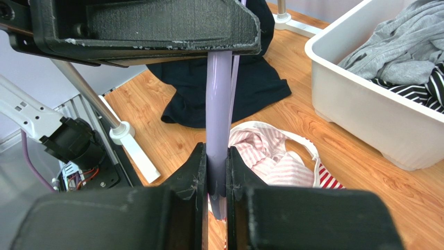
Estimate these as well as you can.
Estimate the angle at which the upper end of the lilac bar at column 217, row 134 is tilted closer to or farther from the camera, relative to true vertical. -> 25 deg farther
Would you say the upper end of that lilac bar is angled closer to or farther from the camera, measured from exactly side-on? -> closer
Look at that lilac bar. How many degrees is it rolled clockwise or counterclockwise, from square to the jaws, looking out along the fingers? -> 3 deg CW
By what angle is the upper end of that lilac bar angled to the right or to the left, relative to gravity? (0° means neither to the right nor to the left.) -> 24 deg right
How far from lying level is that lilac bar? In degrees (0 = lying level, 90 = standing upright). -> 57 deg
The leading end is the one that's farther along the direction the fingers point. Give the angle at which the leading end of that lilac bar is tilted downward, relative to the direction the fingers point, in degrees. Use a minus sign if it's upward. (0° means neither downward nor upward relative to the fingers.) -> -63
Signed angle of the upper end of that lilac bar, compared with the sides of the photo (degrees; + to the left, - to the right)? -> -2
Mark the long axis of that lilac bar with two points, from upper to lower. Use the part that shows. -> column 220, row 51 and column 215, row 219
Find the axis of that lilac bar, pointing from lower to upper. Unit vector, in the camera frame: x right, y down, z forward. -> (0.03, -0.92, -0.40)
